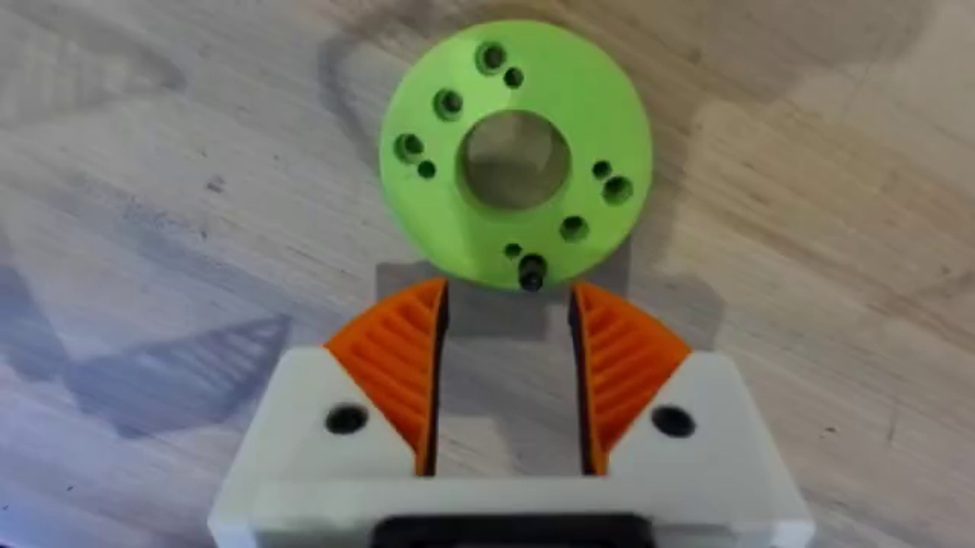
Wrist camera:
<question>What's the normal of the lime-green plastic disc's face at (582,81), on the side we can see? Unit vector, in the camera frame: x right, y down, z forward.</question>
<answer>[-0.05, 0.45, -0.89]</answer>
